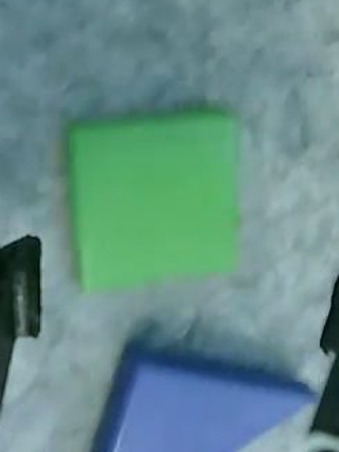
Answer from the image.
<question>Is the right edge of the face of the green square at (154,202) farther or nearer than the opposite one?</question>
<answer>Farther.</answer>
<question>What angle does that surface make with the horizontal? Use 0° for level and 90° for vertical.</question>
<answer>2 deg.</answer>
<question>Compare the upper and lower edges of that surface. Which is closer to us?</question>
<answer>Upper.</answer>
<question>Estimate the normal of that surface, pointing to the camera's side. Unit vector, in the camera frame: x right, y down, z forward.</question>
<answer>(0.35, 0.36, -0.86)</answer>
